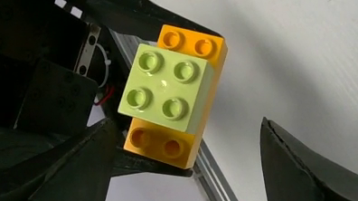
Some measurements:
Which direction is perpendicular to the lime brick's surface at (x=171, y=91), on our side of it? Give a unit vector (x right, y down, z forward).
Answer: [-0.20, -0.07, -0.98]
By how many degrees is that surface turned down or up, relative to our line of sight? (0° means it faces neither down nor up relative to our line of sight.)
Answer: 5° up
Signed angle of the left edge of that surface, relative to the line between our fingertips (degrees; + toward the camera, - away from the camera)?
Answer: -8
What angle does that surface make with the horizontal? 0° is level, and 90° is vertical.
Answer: 39°
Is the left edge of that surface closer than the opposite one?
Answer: no
